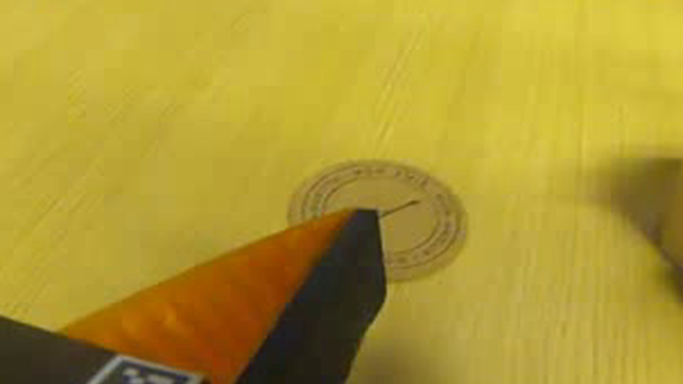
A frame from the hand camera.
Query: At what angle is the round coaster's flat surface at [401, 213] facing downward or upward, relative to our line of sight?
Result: 37 degrees upward
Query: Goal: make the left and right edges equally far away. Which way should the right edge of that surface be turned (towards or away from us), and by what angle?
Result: turn it 4 degrees towards us
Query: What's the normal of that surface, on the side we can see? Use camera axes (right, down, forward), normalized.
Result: [0.01, -0.63, -0.78]
